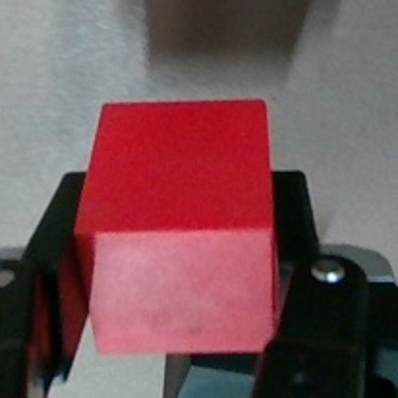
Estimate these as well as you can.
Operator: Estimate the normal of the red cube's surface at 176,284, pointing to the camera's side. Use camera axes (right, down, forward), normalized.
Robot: x=-0.06, y=0.61, z=-0.79
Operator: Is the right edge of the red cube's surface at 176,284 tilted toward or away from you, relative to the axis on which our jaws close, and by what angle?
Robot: 2 degrees toward.
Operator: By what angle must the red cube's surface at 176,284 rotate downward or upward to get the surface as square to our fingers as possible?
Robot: Turn it 12 degrees up.
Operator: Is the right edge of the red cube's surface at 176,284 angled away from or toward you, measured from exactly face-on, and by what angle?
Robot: 6 degrees toward.
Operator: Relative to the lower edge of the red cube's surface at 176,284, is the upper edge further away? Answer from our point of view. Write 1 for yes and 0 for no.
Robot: 0
